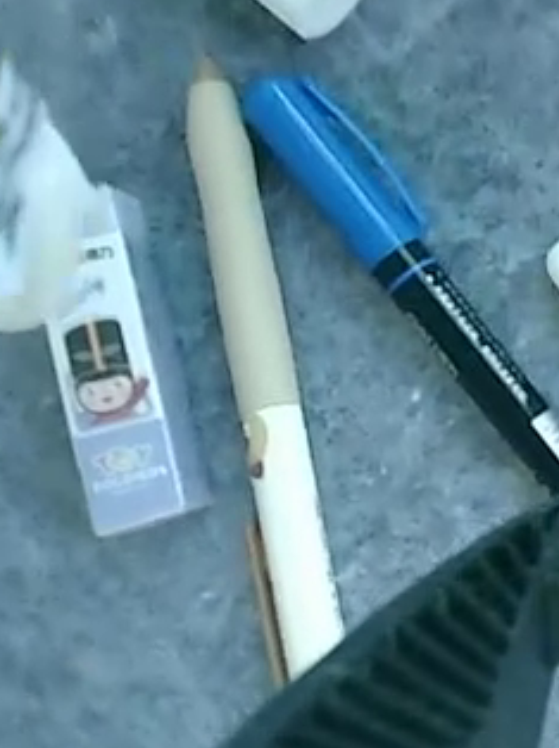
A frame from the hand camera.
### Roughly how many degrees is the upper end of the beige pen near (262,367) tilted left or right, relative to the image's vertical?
Left by 11 degrees

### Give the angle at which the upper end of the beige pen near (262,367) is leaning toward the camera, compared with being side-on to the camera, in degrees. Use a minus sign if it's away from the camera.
-8

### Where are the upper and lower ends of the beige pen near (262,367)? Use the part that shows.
(204,60) and (317,670)

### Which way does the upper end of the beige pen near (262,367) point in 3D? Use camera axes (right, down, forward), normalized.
(-0.18, -0.98, 0.12)

